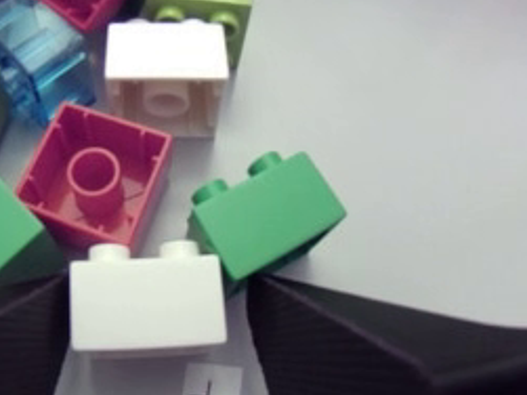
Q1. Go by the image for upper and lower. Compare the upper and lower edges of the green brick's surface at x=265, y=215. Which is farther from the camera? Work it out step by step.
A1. Normal (right, down, forward): (0.21, -0.34, -0.92)
Result: The upper edge.

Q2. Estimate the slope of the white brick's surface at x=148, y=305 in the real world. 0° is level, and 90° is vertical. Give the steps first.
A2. Normal (right, down, forward): (0.18, -0.32, -0.93)
Up: (0.21, -0.37, -0.90)
Result: 4 deg.

